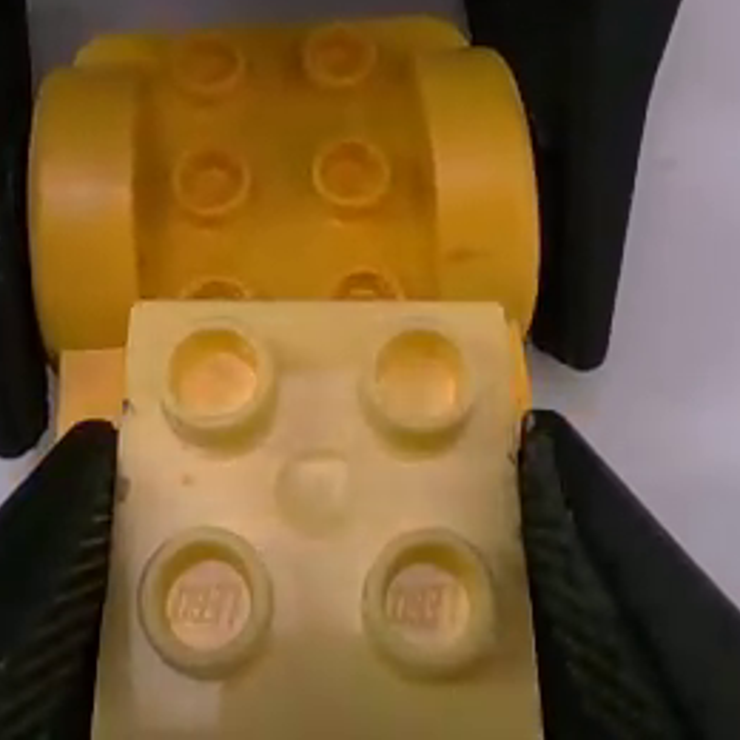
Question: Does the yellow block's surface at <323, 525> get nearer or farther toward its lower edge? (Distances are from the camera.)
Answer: Nearer.

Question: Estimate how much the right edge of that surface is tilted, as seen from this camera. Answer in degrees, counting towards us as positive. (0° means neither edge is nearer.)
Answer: -1

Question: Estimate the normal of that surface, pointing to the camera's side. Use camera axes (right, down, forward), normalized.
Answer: (0.06, -0.27, -0.96)

